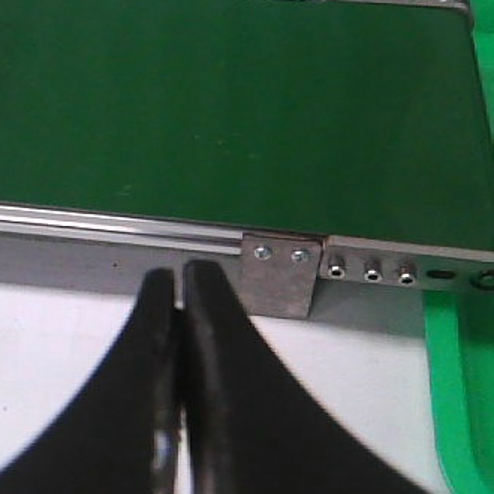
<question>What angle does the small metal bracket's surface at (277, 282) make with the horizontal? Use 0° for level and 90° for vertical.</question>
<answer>90°</answer>
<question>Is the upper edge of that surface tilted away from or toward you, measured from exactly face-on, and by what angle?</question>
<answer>62° toward me</answer>
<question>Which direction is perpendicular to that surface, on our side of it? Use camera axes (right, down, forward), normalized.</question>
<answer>(-0.08, 0.86, -0.51)</answer>
